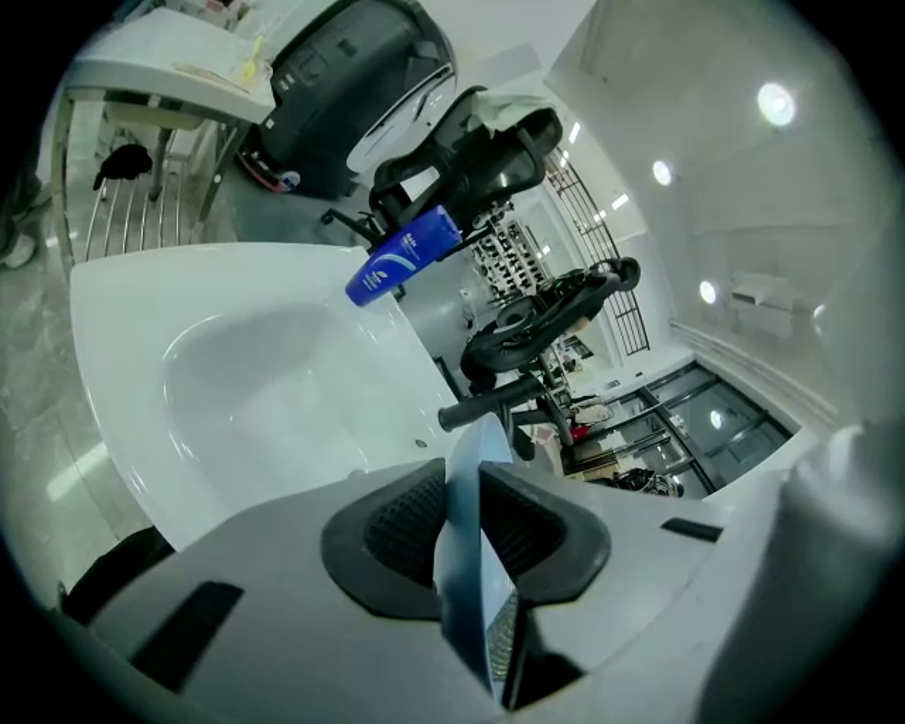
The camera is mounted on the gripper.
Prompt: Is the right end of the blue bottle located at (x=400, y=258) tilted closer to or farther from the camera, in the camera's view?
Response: closer

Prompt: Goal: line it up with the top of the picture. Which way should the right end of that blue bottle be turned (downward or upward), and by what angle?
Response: turn it 38 deg down

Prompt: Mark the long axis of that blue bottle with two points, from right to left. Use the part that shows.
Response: (x=452, y=220) and (x=351, y=299)

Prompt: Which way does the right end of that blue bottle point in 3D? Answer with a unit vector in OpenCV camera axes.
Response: x=0.83, y=-0.39, z=-0.41

